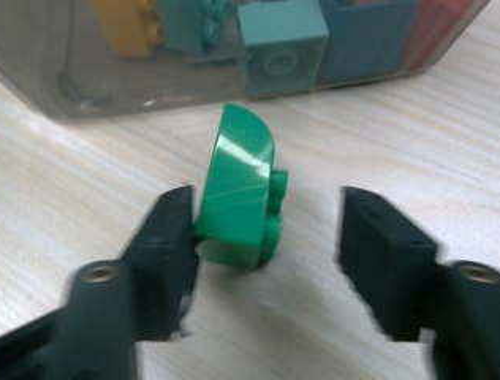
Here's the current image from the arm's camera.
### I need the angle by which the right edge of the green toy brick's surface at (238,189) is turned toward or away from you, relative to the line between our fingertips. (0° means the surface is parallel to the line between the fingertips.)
2° toward

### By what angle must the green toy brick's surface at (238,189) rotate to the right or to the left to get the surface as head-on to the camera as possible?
turn it 2° right

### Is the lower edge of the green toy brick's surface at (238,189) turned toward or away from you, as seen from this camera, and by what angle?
24° toward

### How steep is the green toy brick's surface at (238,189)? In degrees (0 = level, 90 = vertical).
2°

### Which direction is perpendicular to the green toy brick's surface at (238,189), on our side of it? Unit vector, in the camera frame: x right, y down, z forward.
(0.01, -0.40, -0.92)

